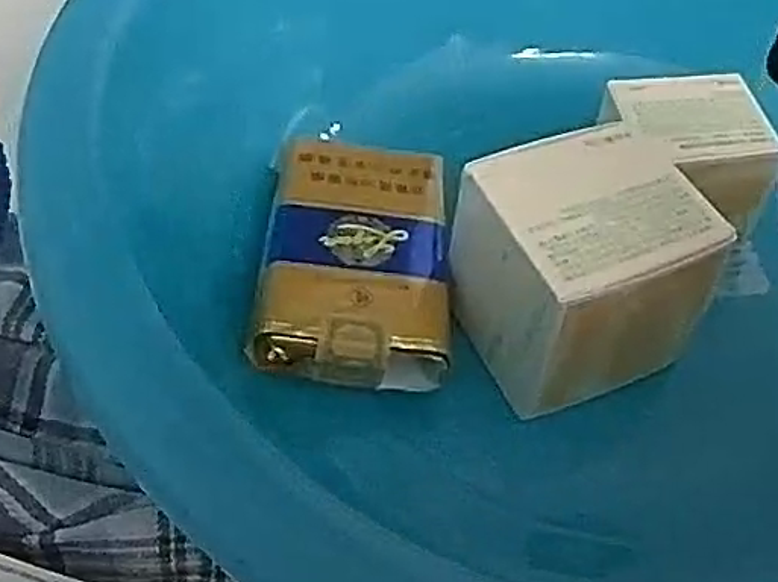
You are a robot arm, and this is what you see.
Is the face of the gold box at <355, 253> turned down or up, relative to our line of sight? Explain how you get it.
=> Normal (right, down, forward): [0.12, -0.58, -0.81]
Result: up
